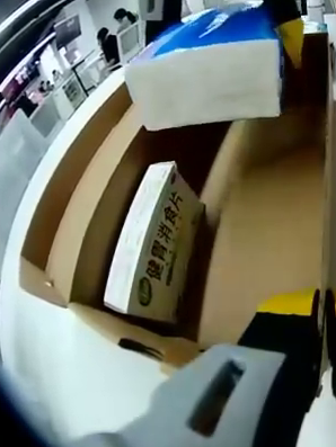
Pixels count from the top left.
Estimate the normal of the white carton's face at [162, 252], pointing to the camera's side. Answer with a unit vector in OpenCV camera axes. x=0.79, y=0.06, z=-0.61
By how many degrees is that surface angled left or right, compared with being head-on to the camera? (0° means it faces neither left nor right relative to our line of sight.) Right by 51°.
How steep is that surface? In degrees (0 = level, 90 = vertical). 88°.
